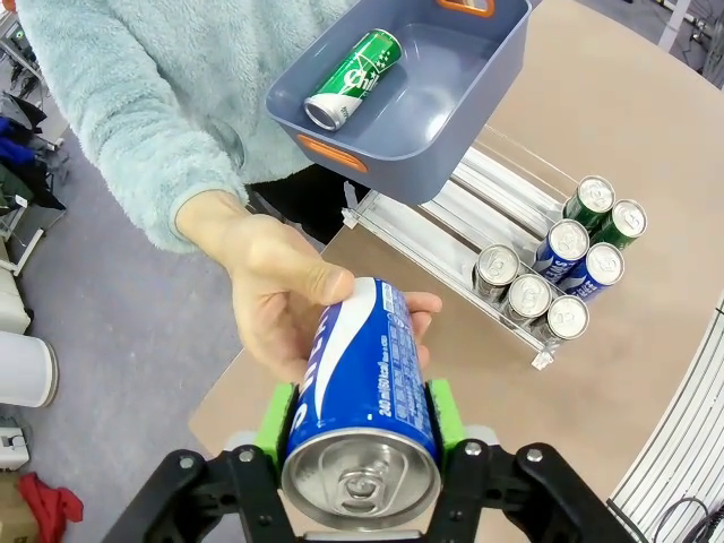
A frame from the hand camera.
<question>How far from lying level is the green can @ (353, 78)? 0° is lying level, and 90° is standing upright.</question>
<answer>0 degrees</answer>
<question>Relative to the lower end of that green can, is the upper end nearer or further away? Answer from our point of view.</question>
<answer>Further away</answer>
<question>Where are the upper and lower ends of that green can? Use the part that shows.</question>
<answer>(392, 34) and (315, 123)</answer>
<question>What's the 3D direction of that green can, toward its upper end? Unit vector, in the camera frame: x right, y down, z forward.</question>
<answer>[0.56, -0.82, 0.12]</answer>
